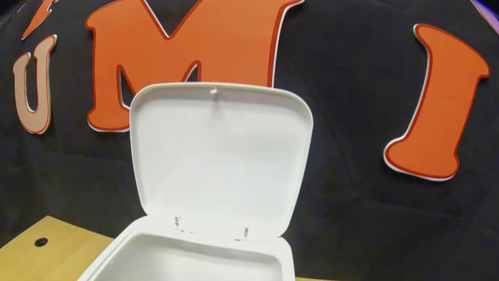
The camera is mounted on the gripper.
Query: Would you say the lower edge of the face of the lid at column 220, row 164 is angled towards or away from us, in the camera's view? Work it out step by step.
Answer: Normal (right, down, forward): x=-0.15, y=0.30, z=-0.94
Result: away
